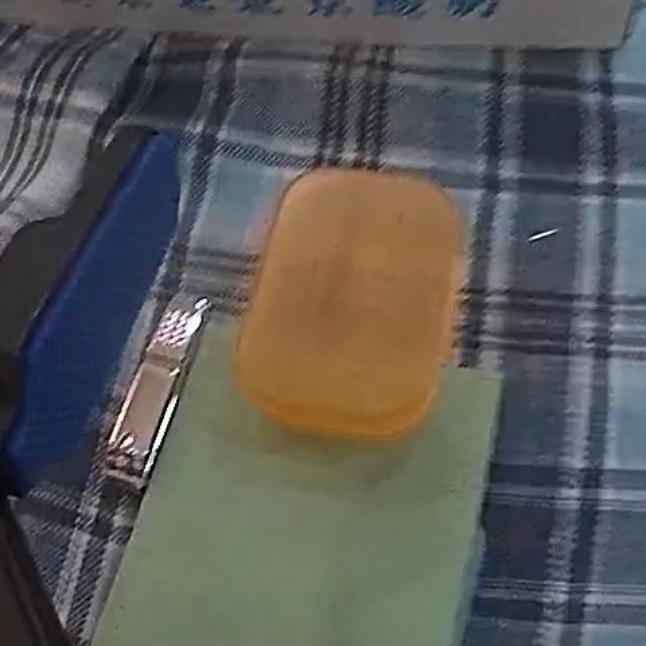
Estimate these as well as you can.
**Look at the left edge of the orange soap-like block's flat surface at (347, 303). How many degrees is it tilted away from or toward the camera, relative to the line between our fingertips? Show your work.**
Normal (right, down, forward): (-0.10, -0.36, -0.93)
Line between the fingertips: (0.99, 0.03, -0.11)
Result: 0 degrees

